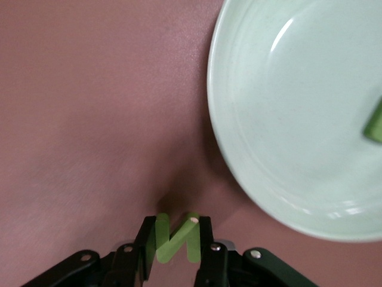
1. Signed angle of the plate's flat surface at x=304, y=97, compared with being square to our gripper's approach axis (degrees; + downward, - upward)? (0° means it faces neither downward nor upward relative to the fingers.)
3
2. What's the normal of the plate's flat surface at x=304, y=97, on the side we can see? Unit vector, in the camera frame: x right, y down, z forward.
x=0.06, y=0.15, z=-0.99
